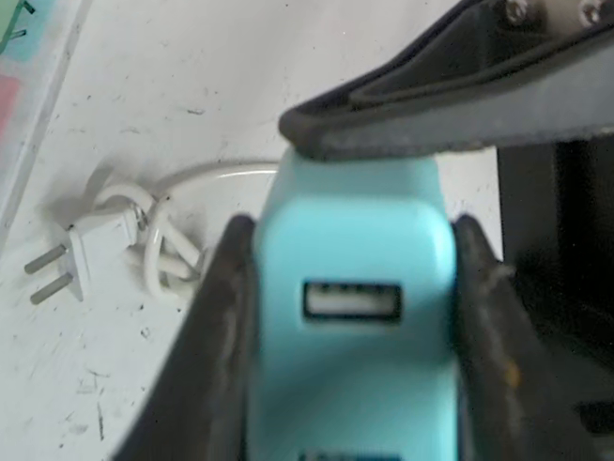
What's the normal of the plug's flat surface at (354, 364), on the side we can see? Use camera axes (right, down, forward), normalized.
x=-0.03, y=0.39, z=-0.92
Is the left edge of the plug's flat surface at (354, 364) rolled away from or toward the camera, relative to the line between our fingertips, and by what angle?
toward the camera by 1 degree
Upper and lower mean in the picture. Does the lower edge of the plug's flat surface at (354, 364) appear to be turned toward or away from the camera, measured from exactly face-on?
away from the camera
